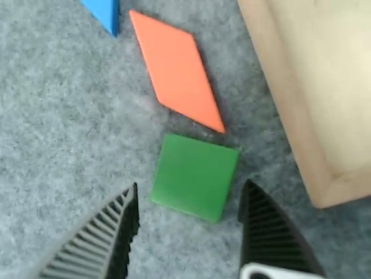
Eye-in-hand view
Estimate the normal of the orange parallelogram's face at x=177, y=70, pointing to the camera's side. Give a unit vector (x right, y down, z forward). [-0.19, 0.00, -0.98]
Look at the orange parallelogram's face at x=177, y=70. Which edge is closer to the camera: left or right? Right.
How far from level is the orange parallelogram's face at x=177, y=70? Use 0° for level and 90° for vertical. 1°.
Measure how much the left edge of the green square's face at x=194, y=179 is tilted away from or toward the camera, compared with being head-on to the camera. 7° away.
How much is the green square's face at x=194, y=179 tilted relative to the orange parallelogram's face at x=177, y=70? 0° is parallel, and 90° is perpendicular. 2°.
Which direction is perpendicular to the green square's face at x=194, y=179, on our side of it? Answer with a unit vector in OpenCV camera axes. [-0.15, 0.01, -0.99]
